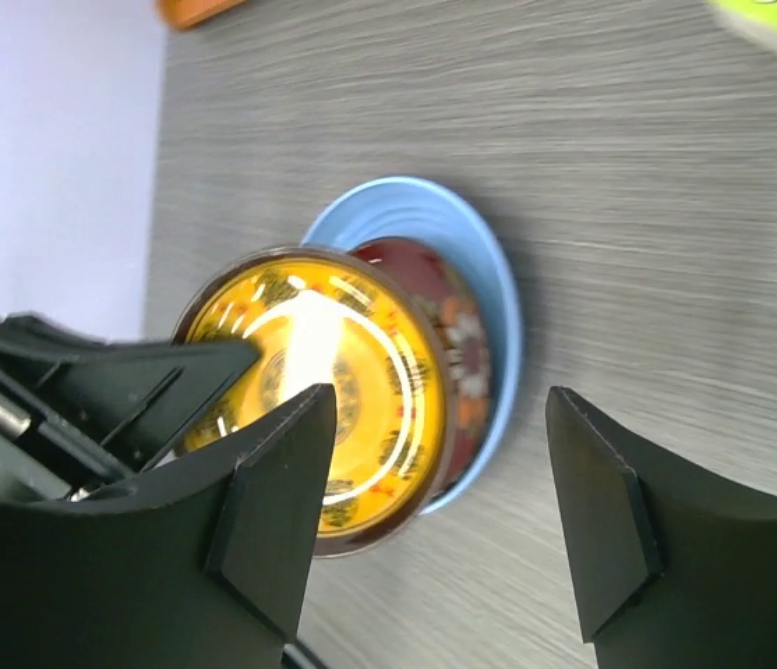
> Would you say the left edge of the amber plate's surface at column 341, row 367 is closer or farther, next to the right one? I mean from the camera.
farther
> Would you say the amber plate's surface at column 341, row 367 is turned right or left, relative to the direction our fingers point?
left
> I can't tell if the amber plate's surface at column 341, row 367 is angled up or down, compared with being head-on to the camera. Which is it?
down
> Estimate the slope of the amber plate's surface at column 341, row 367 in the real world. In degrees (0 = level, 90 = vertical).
26°
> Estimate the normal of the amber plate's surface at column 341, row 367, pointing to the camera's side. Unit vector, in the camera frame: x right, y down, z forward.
x=-0.36, y=0.13, z=-0.93
